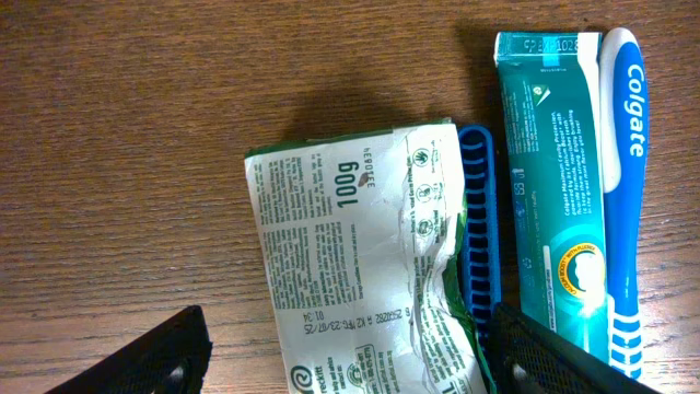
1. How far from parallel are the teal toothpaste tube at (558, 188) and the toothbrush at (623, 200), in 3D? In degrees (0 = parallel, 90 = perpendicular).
7 deg.
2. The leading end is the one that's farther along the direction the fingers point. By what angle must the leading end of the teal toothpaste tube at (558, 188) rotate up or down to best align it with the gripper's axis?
Turn it down by 61 deg.
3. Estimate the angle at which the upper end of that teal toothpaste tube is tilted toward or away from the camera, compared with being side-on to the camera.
Away by 3 deg.
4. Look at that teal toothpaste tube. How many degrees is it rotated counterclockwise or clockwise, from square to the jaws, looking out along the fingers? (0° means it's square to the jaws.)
Counterclockwise by 3 deg.
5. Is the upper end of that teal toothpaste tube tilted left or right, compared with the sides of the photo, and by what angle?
Left by 4 deg.
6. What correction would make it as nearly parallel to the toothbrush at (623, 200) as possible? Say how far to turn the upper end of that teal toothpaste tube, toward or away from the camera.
Turn it toward the camera by 6 deg.
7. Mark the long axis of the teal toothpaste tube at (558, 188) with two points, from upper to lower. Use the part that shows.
(546, 19) and (568, 358)
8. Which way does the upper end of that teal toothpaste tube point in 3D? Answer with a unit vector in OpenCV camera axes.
x=-0.04, y=-1.00, z=0.05
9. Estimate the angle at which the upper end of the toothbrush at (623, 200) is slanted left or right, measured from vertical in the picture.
0 deg.
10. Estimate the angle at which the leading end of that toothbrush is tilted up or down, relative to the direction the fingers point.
Up by 68 deg.
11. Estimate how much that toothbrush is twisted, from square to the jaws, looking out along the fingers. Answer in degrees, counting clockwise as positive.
-4
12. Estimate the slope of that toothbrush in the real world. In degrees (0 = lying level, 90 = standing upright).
0 deg.
